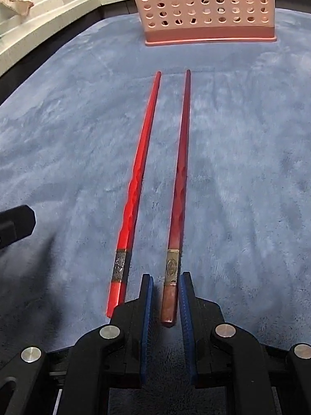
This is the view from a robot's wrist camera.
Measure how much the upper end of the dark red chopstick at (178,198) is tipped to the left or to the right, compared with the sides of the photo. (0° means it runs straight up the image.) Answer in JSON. {"direction": "right", "degrees": 5}
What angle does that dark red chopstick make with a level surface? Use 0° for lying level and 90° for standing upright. 1 degree
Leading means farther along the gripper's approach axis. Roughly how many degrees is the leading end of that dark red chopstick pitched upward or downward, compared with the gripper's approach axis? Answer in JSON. {"direction": "up", "degrees": 45}
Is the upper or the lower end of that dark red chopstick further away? upper
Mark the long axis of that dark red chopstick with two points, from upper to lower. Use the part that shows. (189,70) and (166,326)
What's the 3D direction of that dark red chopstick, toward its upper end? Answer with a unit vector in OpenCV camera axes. (0.12, -0.83, 0.54)
